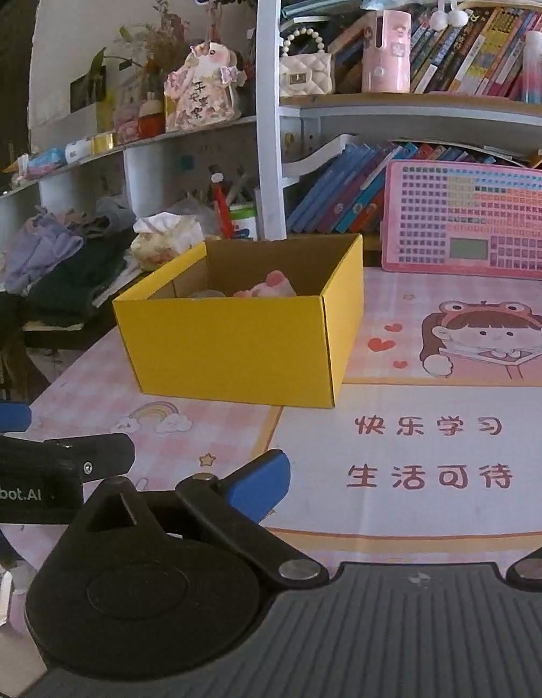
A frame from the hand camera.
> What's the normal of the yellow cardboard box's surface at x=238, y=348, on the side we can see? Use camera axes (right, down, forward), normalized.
[-0.32, 0.52, -0.80]
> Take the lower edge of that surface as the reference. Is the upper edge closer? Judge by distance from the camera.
Yep.
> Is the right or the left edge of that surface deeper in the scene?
Left.
